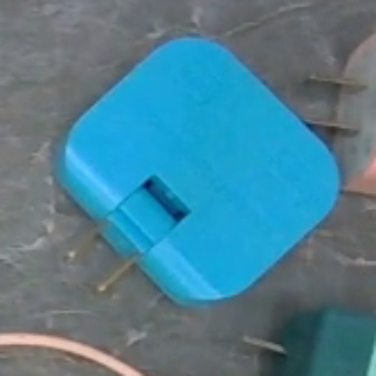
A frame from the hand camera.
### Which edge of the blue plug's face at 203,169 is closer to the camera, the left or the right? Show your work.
Normal (right, down, forward): x=0.30, y=-0.26, z=-0.92
Result: the left edge

